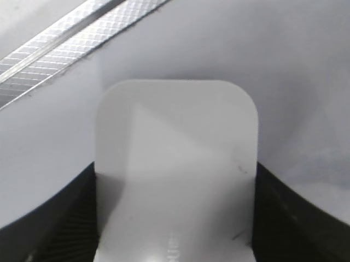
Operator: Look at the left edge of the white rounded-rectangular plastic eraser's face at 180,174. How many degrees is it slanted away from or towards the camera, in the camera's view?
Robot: 1° away from the camera
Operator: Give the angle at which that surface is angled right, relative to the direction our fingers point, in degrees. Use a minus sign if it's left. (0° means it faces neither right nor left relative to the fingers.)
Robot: -4
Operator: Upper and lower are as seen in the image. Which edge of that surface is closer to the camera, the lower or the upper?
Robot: the upper edge
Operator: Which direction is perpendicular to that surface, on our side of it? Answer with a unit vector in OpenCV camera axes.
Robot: x=-0.04, y=0.09, z=-1.00
